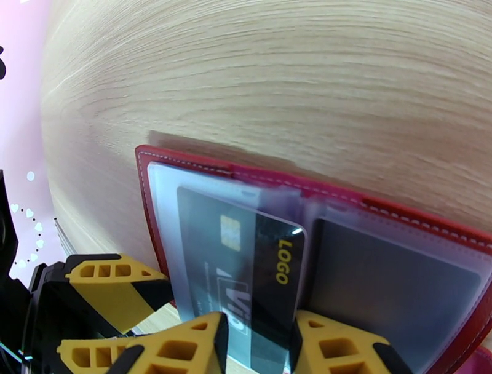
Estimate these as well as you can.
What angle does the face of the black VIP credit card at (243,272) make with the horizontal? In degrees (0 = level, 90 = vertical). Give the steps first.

Normal (right, down, forward): x=-0.60, y=0.26, z=-0.76
Up: x=-0.60, y=0.27, z=-0.75
Result: 1 deg

